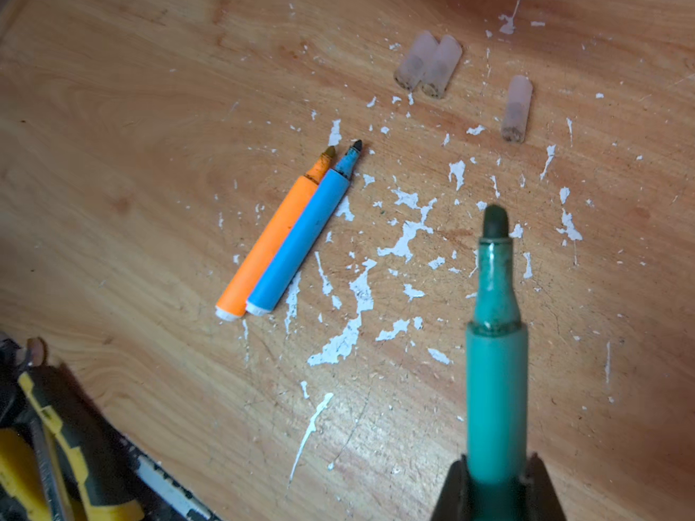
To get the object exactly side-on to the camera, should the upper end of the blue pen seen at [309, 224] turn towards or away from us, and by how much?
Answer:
Turn it 2° away from us.
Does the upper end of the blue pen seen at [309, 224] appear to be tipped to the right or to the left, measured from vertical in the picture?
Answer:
To the right.
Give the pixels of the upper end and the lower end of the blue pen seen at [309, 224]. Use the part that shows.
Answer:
[360, 141] and [254, 315]
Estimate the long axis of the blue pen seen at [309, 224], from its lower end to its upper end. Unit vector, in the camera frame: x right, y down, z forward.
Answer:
x=0.51, y=-0.86, z=-0.06
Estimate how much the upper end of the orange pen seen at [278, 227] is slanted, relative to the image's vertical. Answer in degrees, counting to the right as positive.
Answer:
33
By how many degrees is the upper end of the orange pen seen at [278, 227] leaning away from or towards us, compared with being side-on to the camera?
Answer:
3° towards us.
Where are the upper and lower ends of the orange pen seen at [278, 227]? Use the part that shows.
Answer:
[332, 146] and [220, 318]
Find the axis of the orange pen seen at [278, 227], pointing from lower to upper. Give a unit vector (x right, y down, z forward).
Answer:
x=0.52, y=-0.85, z=-0.04
